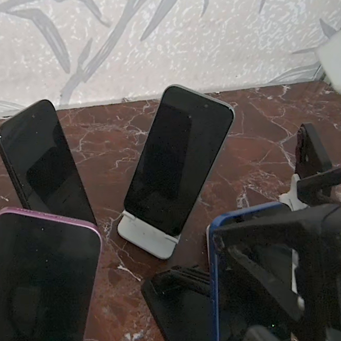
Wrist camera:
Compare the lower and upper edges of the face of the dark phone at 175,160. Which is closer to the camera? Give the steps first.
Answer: Normal (right, down, forward): (-0.21, 0.31, -0.93)
Result: Upper.
